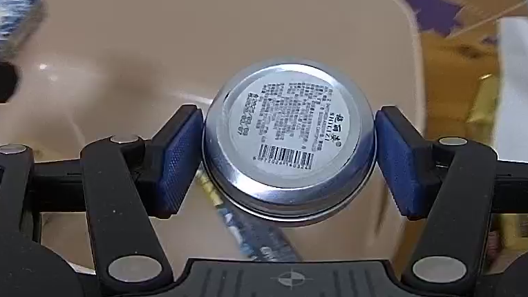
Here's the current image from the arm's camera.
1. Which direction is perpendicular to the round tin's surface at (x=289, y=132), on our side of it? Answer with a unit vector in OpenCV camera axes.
(-0.04, -0.40, -0.91)
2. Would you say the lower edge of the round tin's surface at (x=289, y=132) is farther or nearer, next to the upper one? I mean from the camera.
nearer
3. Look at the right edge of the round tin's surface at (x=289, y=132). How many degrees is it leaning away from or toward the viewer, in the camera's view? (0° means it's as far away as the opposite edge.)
0°
